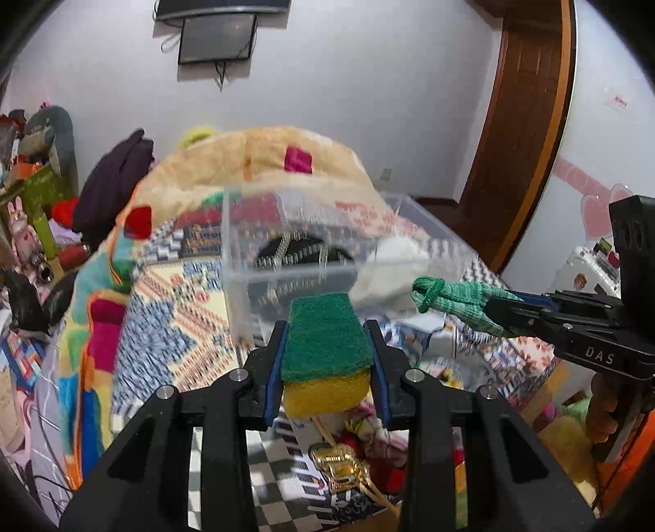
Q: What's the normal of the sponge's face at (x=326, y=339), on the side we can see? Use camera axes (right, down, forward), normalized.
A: [-0.05, -0.93, -0.36]
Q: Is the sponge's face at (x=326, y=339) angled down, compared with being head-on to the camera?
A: Nope.
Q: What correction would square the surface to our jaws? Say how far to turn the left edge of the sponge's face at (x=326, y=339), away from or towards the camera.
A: Turn it 4° towards the camera.
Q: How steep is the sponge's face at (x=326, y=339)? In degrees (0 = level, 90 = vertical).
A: 21°.
